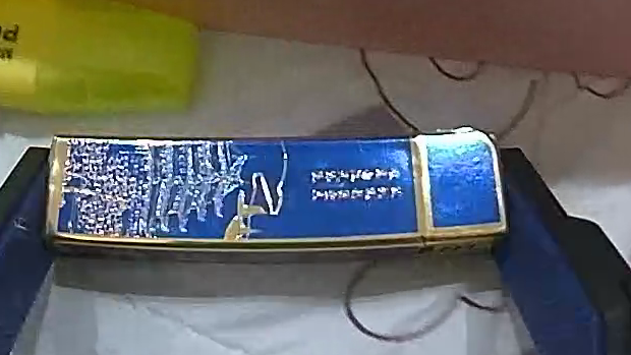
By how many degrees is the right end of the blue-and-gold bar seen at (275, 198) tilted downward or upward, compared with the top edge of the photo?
2 deg up
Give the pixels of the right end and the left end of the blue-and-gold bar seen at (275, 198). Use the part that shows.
(503, 179) and (46, 198)
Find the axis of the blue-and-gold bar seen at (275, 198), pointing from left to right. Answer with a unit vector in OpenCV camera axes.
(1.00, -0.05, 0.04)
